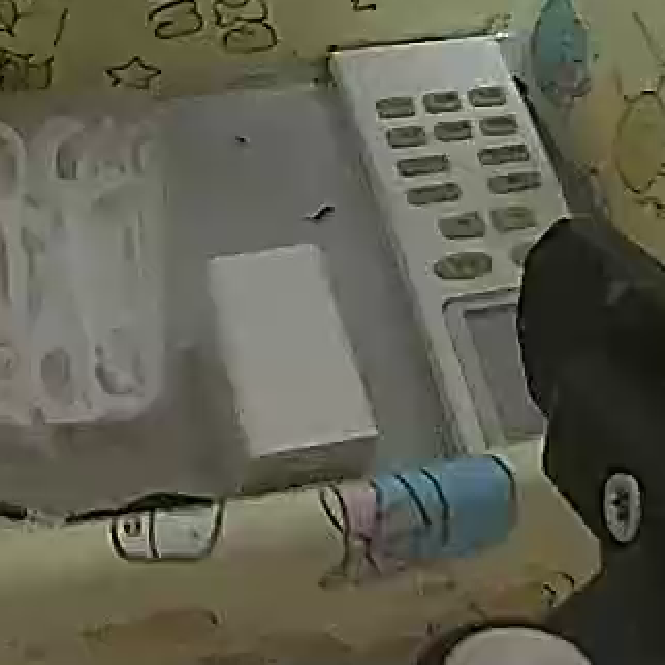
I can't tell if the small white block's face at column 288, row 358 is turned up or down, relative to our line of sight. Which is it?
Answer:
up
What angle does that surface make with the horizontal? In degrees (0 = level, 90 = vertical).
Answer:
2 deg
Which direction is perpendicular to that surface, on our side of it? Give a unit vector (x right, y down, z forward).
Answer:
[0.15, -0.46, -0.87]
